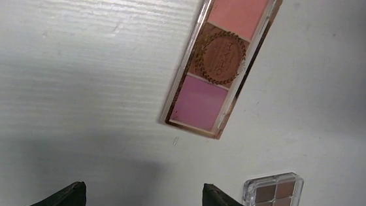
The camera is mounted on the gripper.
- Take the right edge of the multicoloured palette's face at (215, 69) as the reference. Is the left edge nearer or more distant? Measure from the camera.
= Nearer
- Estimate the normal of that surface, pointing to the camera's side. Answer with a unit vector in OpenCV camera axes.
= (0.33, 0.20, -0.92)
